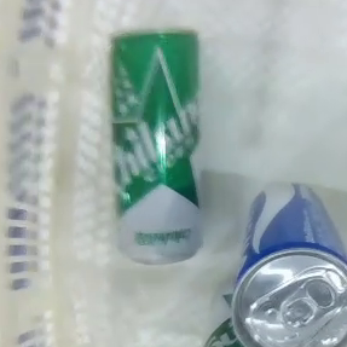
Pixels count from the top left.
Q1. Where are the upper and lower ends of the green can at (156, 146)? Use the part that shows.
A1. (162, 30) and (155, 263)

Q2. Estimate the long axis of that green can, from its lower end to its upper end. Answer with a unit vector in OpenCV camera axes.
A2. x=0.02, y=-0.99, z=-0.16

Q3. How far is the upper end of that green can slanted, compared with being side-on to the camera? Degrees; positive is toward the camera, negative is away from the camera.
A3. 6

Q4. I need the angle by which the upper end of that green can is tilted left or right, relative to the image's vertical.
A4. Right by 2°

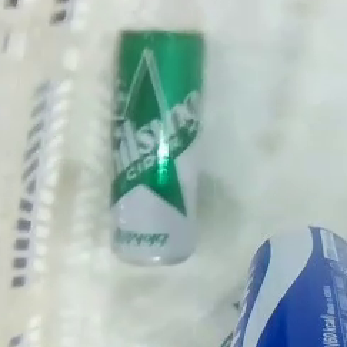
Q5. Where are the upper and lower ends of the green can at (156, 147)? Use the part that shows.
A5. (164, 31) and (154, 263)

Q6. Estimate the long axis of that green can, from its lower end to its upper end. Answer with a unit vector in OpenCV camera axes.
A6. x=0.03, y=-1.00, z=-0.09

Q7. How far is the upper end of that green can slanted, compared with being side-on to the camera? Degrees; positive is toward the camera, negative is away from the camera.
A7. 3

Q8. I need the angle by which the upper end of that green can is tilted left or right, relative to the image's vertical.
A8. Right by 2°

